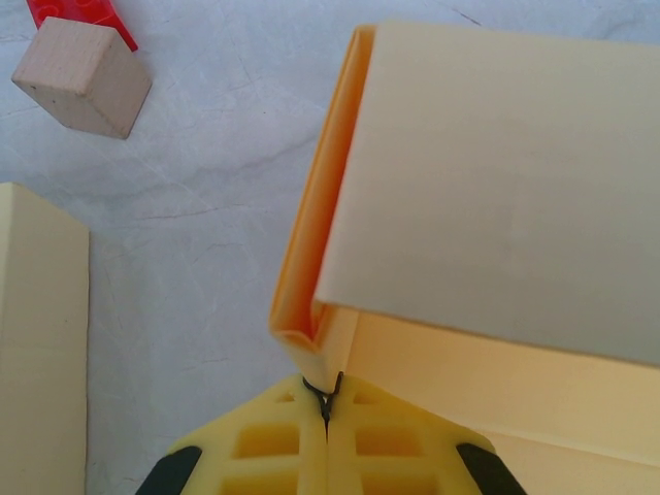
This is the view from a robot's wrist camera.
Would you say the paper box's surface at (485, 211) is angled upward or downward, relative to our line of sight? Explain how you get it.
Normal (right, down, forward): x=-0.06, y=-0.29, z=-0.96
Result: up

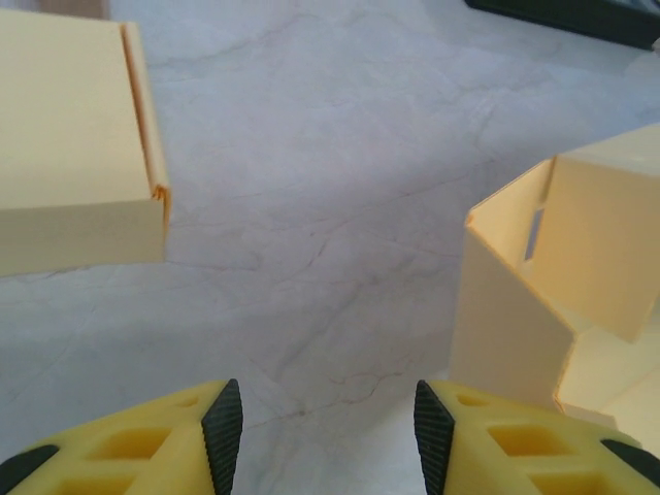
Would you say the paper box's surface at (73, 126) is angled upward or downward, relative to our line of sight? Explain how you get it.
Normal (right, down, forward): x=0.34, y=-0.49, z=-0.80
Result: up

